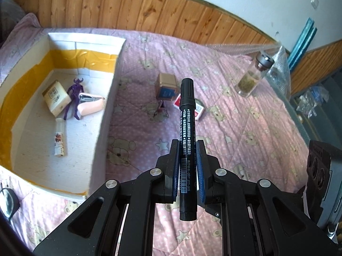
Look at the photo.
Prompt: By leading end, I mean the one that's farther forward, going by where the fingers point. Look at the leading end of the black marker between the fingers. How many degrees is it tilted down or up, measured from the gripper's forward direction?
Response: 45° up

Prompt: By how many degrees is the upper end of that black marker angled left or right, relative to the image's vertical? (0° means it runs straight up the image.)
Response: 1° left

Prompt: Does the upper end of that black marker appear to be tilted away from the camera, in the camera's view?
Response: yes

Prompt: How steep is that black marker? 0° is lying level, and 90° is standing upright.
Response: 11°

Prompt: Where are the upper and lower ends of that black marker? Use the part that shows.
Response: (x=186, y=78) and (x=189, y=221)

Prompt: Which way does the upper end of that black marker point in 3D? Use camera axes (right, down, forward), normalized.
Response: x=0.03, y=-0.93, z=0.36

